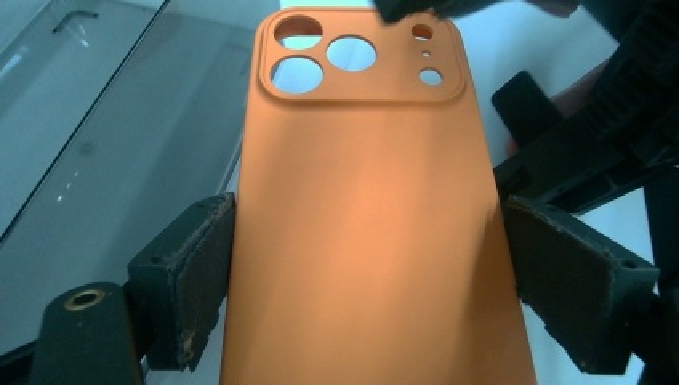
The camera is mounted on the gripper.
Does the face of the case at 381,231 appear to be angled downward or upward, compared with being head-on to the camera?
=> upward
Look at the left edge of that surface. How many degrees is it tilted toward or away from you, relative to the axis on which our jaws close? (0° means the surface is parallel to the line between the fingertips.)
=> 3 degrees toward me
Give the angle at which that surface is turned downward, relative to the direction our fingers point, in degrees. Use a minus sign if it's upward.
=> -38
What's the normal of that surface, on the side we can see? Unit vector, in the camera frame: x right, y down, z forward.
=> x=0.05, y=-0.34, z=-0.94
